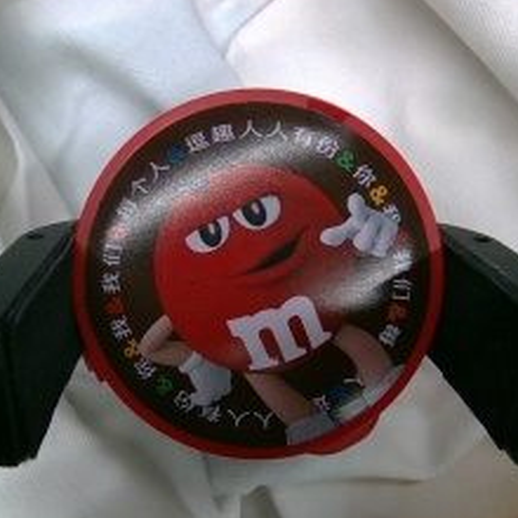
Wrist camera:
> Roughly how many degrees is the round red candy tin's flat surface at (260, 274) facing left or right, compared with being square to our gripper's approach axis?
0 degrees
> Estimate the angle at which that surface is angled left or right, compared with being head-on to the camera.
right by 4 degrees
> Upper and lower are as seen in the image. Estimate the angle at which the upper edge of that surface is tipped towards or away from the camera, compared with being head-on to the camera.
towards by 2 degrees
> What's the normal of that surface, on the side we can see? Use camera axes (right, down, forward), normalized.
[0.07, 0.01, -1.00]
